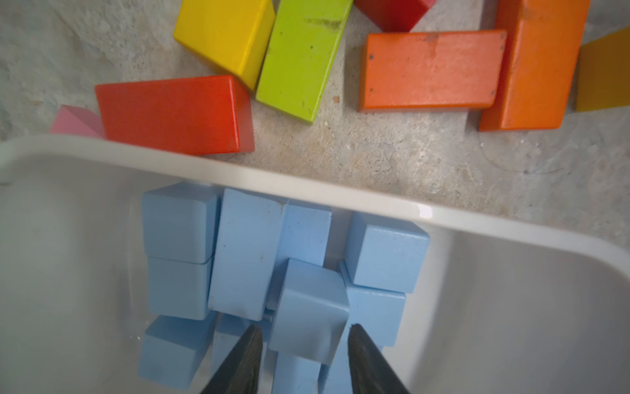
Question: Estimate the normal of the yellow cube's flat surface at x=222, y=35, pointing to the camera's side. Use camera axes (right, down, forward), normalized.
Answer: x=0.15, y=0.16, z=-0.98

